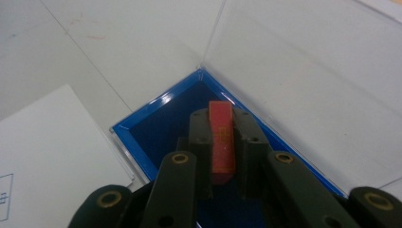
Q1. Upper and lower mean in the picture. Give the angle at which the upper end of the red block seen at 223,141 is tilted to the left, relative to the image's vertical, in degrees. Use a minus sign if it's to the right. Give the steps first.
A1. Ends: upper 222,100; lower 224,183
Result: 1

